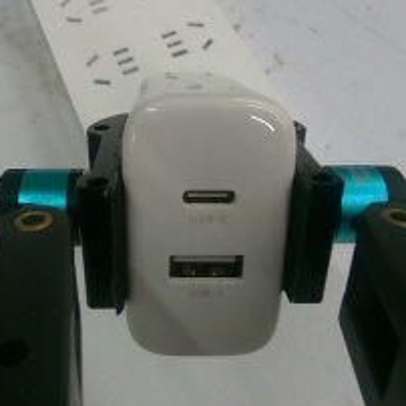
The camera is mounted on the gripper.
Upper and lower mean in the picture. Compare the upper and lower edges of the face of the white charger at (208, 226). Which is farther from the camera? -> lower
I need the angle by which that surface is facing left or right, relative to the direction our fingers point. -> left by 2°
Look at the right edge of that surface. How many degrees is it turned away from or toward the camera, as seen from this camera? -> away by 5°
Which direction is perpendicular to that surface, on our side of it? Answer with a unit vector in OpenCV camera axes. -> [0.08, 0.32, -0.94]
